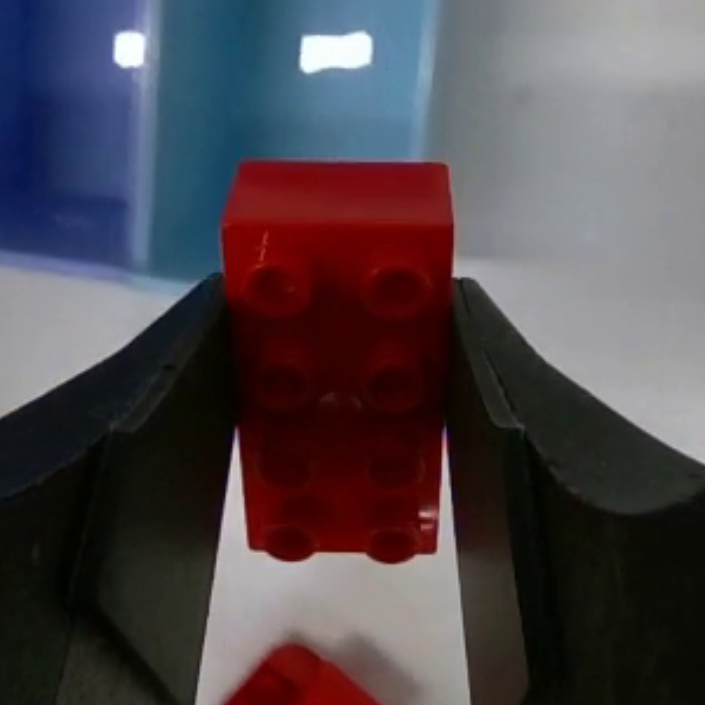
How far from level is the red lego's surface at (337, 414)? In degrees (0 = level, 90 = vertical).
17 deg
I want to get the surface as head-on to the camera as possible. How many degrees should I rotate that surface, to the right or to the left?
turn it right by 5 deg
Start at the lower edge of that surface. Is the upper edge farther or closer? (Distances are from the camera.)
closer
